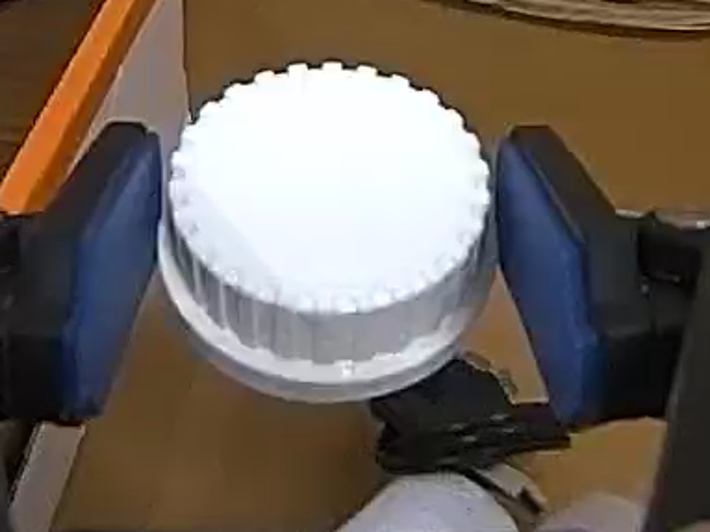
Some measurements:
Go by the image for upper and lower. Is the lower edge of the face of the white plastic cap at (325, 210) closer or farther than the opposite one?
Closer.
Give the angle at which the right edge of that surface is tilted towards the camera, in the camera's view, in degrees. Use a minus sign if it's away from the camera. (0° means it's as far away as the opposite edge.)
2
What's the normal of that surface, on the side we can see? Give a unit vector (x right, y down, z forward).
[-0.01, -0.50, -0.86]
